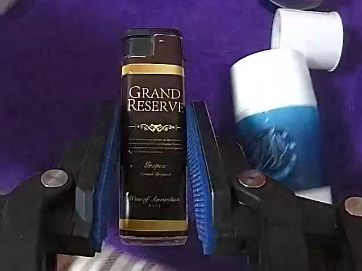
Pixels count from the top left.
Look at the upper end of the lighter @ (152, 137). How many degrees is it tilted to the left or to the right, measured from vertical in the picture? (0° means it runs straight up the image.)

To the right by 1°.

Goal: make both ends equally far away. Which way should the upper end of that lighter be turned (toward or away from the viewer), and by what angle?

Turn it toward the viewer by 8°.

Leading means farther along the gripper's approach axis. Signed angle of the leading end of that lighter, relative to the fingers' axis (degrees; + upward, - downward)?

49

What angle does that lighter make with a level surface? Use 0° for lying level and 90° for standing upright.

4°.

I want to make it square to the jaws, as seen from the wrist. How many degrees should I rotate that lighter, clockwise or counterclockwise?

Turn it counterclockwise by 1°.

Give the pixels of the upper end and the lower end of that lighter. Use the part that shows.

(153, 28) and (150, 245)

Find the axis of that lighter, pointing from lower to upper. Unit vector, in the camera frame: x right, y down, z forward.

x=-0.01, y=-0.99, z=0.13

